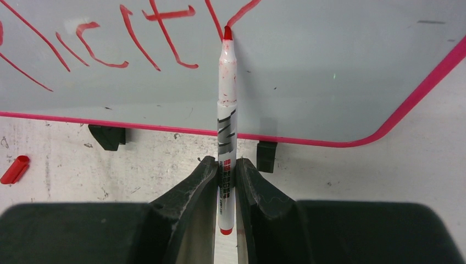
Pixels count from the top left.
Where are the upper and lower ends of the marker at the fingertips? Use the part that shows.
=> (227,26) and (226,234)
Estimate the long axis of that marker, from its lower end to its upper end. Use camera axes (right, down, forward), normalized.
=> [0.02, -0.92, -0.39]
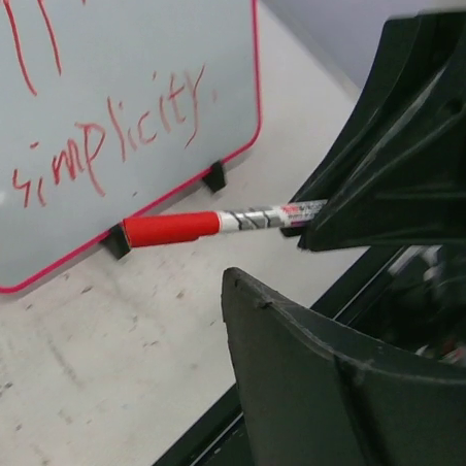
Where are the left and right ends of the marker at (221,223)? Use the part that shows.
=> (123,234) and (327,210)
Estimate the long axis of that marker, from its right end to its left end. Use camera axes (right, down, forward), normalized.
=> [-0.85, 0.11, -0.51]
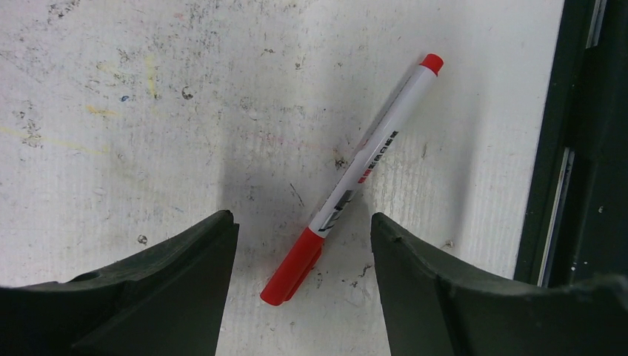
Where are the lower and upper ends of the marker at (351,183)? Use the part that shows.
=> (269,304) and (436,55)
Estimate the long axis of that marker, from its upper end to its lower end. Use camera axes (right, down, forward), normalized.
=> [-0.55, 0.83, 0.10]
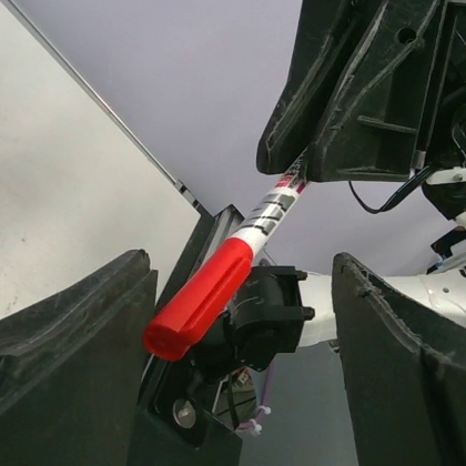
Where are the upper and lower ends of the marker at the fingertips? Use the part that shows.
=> (307,163) and (157,359)
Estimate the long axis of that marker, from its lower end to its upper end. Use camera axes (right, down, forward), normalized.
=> [0.44, -0.54, 0.72]
